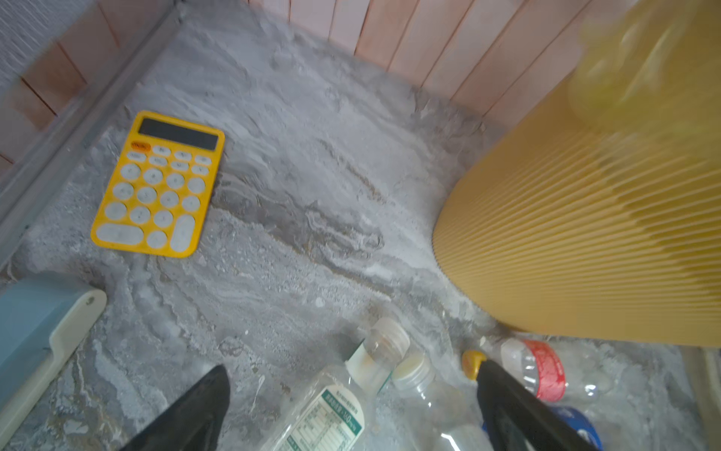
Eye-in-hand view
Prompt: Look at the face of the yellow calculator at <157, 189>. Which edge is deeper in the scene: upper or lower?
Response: the upper edge

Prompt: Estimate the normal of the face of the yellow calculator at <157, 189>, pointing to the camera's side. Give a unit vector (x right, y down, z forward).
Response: (0.32, -0.30, -0.90)

